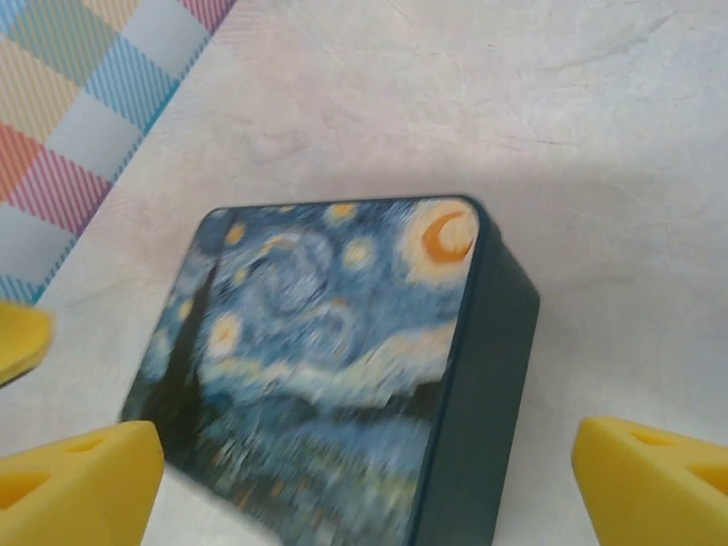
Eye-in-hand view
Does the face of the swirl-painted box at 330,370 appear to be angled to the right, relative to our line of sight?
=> nope
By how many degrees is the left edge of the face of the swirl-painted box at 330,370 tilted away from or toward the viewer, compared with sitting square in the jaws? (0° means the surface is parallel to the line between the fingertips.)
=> 33 degrees away
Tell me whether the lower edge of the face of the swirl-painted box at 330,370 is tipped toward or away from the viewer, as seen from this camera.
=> toward
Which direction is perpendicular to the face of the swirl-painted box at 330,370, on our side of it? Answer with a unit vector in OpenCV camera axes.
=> [-0.56, -0.39, -0.74]
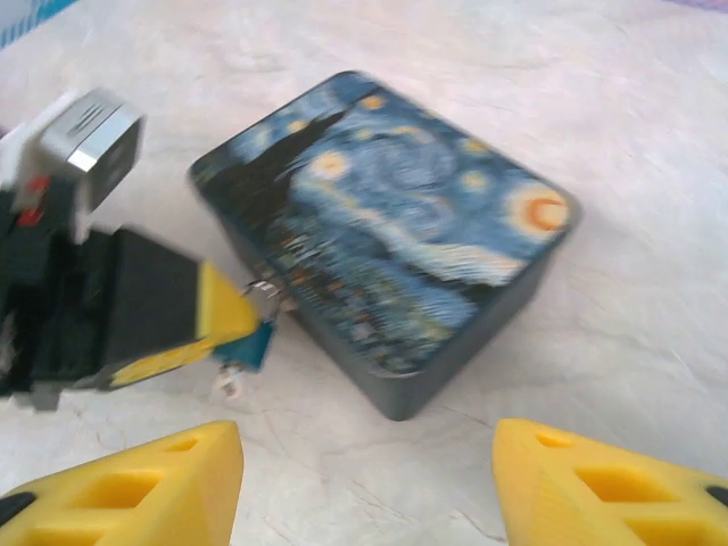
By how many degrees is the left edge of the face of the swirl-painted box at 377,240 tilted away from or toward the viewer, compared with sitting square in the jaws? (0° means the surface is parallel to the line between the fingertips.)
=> 7 degrees away
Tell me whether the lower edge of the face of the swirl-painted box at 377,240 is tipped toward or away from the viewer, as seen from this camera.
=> toward
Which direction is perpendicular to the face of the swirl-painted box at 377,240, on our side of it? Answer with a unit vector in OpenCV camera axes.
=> [-0.12, -0.50, -0.86]
